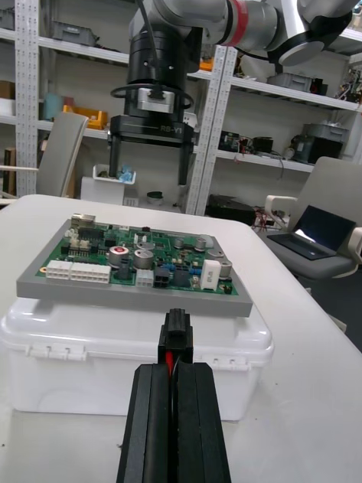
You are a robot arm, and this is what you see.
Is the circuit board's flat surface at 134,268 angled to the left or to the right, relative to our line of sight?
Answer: right
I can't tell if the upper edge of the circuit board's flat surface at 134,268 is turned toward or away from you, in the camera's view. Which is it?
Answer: away
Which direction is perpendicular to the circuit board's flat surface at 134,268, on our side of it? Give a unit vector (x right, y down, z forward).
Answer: (0.15, -0.92, -0.36)
